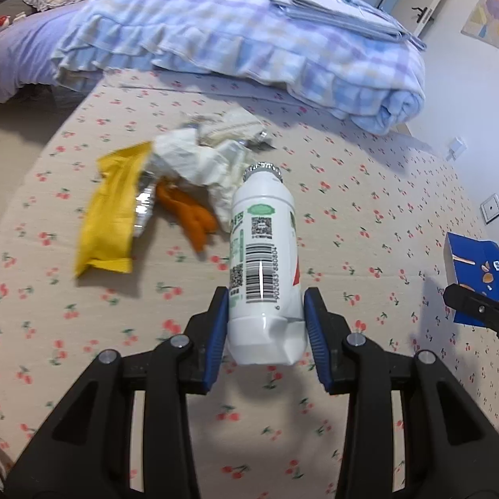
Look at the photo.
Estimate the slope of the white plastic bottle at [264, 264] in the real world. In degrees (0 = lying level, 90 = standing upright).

3 degrees

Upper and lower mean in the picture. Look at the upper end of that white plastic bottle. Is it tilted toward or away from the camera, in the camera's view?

Away

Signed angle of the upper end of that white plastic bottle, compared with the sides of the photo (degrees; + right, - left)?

-2

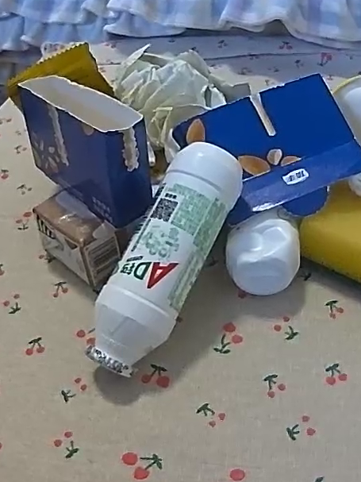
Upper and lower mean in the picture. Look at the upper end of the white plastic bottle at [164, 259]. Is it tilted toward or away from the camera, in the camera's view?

Away

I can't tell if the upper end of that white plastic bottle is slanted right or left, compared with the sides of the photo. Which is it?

Right

